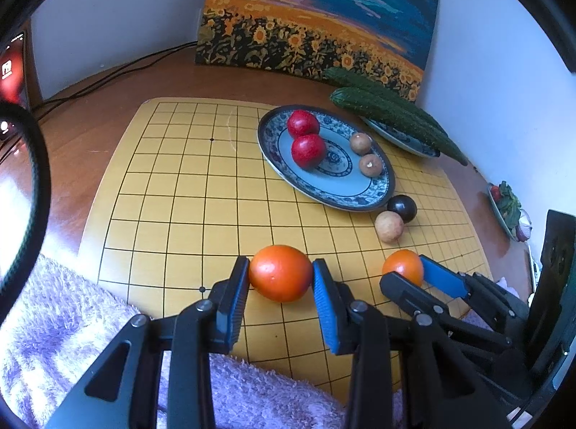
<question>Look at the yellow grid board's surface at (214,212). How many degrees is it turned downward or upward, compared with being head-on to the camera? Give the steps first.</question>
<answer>Normal (right, down, forward): (0.29, -0.53, -0.80)
Result: 32 degrees up.</answer>
